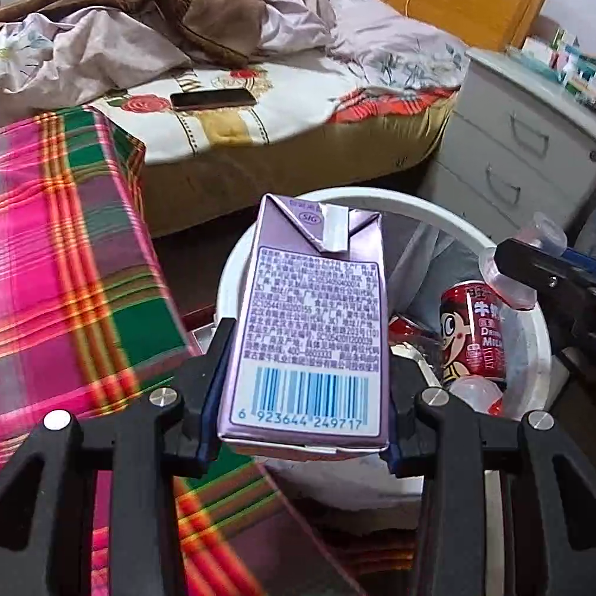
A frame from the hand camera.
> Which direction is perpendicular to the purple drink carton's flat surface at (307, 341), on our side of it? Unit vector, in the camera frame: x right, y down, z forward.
(0.12, -0.45, -0.89)
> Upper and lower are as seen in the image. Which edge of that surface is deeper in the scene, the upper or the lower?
the upper edge
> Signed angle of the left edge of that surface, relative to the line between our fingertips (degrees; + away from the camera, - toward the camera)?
-6
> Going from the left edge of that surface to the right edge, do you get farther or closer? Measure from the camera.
farther
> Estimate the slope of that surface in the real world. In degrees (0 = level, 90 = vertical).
9°
